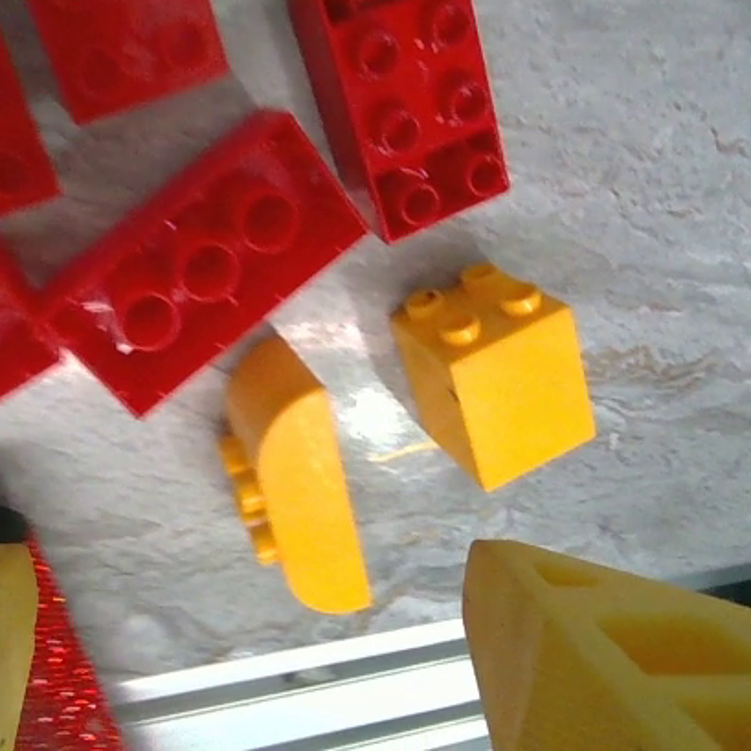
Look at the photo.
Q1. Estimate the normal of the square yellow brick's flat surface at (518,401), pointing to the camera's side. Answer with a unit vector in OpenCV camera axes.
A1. [0.39, 0.41, -0.82]

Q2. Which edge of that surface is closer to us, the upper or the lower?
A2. upper

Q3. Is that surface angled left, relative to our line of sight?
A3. no

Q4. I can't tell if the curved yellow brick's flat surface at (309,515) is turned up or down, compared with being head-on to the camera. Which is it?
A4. down

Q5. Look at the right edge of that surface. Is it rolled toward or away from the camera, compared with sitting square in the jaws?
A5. away

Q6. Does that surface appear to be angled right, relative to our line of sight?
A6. yes

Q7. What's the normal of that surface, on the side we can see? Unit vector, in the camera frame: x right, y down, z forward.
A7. [0.42, 0.39, -0.82]

